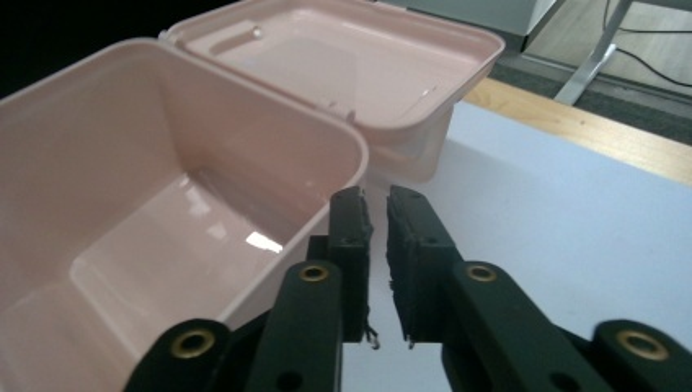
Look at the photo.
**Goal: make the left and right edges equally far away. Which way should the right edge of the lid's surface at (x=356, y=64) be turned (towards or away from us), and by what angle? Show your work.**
Normal (right, down, forward): [-0.06, -0.66, -0.75]
Result: turn it away from us by 4°

